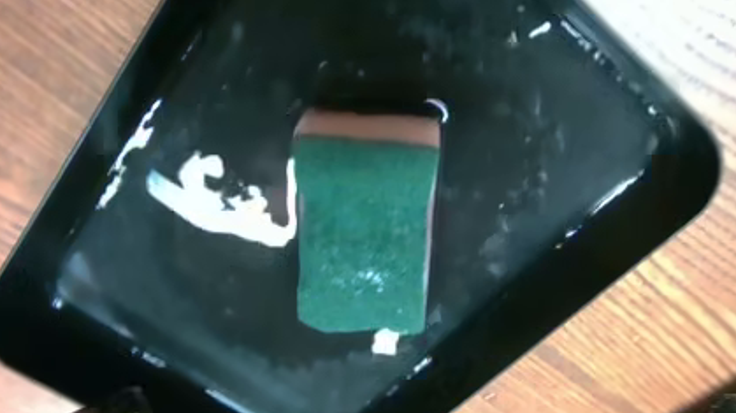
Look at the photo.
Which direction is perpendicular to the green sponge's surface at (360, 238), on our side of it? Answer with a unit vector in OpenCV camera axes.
(-0.08, 0.46, -0.88)
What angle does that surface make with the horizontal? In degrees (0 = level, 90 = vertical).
2°
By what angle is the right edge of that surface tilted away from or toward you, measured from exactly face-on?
toward me by 6°
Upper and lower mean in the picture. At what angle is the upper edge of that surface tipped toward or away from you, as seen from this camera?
toward me by 31°
